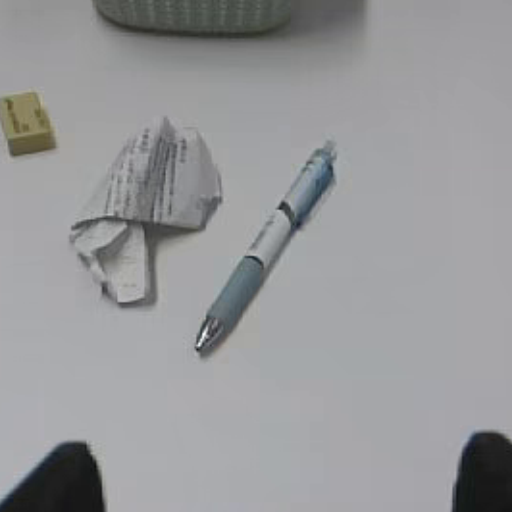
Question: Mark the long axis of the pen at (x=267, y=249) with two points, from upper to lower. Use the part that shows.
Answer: (x=337, y=145) and (x=197, y=351)

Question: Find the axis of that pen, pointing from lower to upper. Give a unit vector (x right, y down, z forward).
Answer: x=0.45, y=-0.66, z=0.60

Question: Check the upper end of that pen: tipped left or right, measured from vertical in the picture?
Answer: Right.

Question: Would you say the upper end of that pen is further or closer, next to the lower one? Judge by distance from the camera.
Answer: Further.

